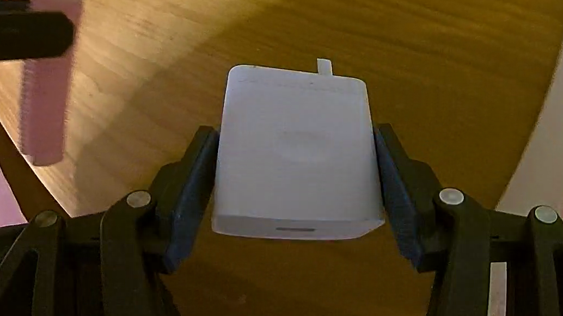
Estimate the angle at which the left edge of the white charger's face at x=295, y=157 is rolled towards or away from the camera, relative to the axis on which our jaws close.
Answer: towards the camera by 5°
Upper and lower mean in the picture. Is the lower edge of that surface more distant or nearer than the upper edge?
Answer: nearer
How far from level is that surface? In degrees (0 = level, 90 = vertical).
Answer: 28°
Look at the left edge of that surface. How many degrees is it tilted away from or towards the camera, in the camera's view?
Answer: towards the camera by 5°
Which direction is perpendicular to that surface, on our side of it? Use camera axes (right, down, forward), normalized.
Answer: x=0.05, y=-0.31, z=-0.95
